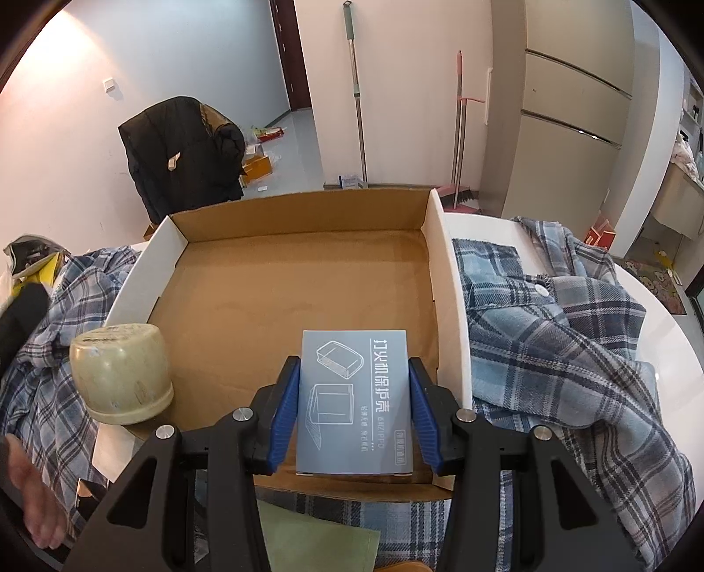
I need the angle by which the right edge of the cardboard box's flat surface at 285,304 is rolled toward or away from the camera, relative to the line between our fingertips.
Toward the camera by 6°.
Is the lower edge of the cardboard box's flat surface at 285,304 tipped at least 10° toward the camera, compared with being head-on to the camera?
Yes.
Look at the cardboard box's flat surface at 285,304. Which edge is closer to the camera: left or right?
The right edge.
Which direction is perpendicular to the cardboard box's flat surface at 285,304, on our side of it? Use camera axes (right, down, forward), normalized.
x=-0.10, y=-0.58, z=-0.80
